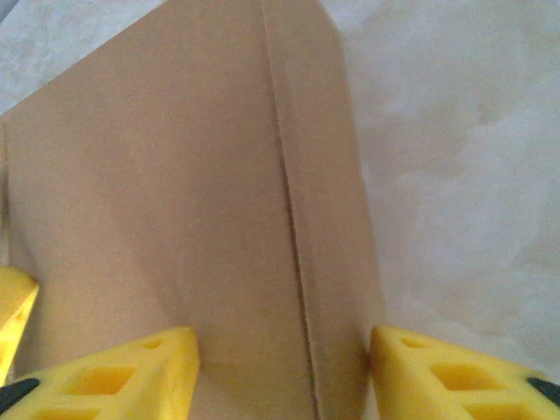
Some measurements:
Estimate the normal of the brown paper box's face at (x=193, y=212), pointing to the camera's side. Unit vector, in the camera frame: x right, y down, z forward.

x=-0.50, y=-0.03, z=-0.87

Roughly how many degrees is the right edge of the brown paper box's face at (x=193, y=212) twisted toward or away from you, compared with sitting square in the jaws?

30° toward me

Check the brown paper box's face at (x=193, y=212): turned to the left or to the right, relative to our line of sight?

to the left

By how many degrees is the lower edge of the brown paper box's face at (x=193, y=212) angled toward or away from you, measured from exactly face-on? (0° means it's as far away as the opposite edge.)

2° toward me

